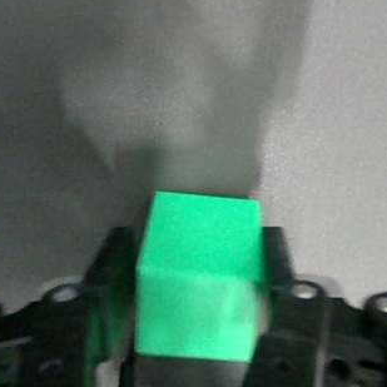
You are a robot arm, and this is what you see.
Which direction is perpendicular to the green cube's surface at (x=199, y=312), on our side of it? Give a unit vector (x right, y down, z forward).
x=-0.07, y=0.54, z=-0.84

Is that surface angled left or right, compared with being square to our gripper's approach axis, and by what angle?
left by 1 degree

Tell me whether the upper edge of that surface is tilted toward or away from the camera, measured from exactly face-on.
toward the camera

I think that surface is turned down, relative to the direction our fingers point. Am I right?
yep

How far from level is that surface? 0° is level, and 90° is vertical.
11 degrees

